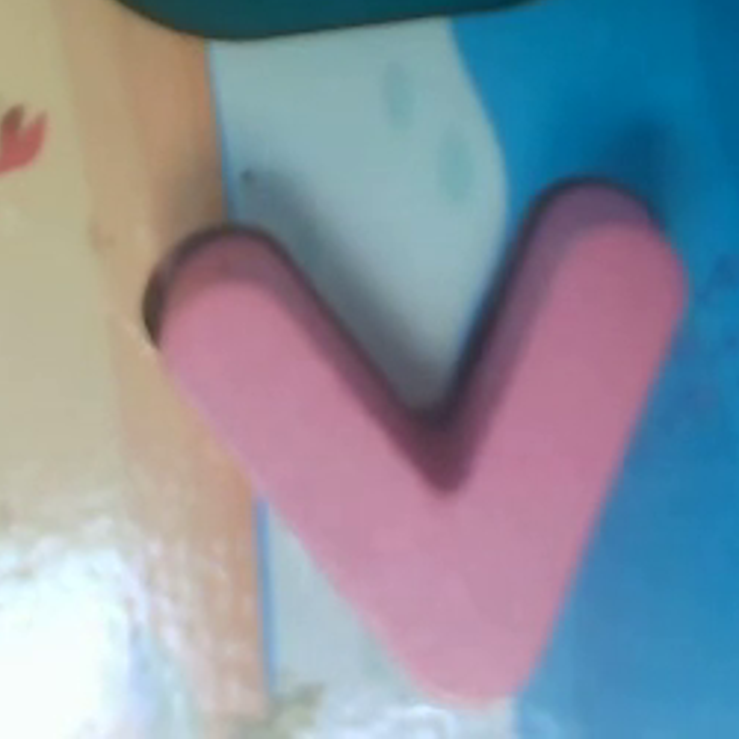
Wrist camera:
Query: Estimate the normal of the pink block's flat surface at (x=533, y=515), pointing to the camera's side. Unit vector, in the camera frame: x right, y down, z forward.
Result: [0.08, 0.35, -0.93]
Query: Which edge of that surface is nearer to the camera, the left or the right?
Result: left
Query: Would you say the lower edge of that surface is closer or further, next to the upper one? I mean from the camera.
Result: further
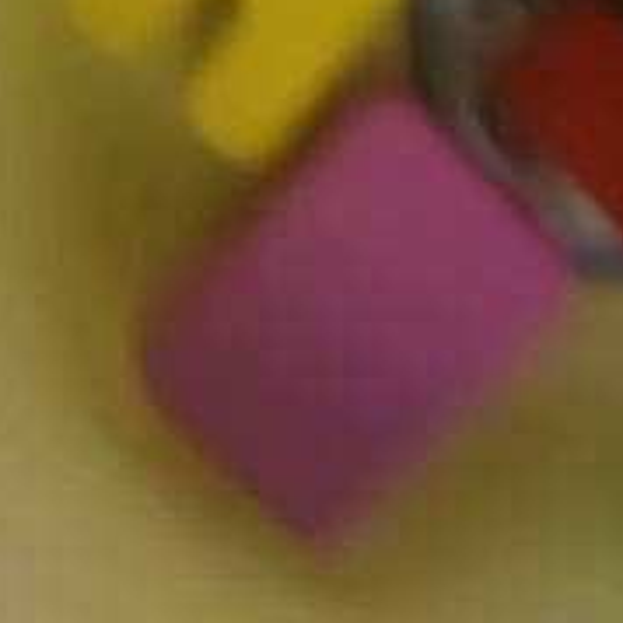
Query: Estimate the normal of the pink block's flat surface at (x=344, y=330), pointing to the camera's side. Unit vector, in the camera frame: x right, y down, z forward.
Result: [0.04, 0.19, -0.98]
